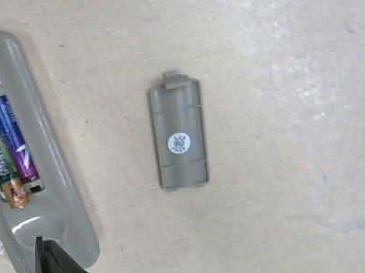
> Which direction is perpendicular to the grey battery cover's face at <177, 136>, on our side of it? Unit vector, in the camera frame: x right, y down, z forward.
x=0.27, y=0.29, z=-0.92
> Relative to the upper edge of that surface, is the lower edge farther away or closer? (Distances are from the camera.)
farther away
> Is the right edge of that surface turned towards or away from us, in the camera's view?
away from us
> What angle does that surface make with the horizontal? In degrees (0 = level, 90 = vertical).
1 degree
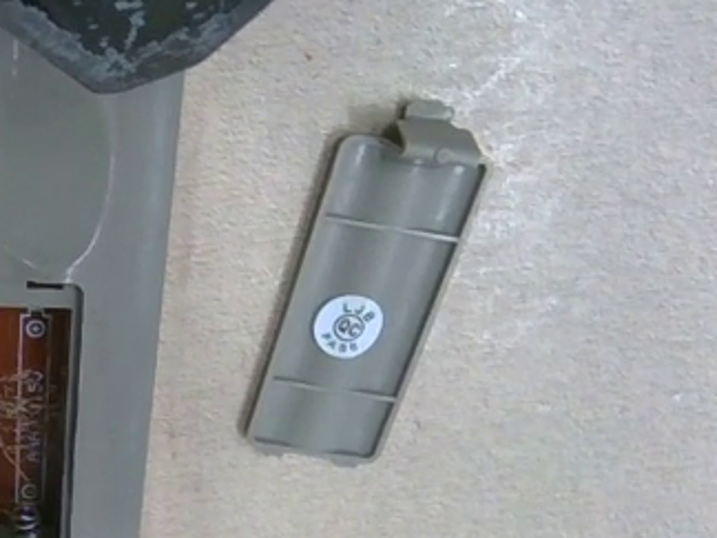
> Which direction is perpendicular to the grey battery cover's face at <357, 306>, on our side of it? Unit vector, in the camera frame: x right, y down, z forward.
x=0.31, y=0.38, z=-0.87
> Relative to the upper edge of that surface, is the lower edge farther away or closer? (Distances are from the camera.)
farther away
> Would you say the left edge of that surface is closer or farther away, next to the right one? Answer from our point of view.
closer
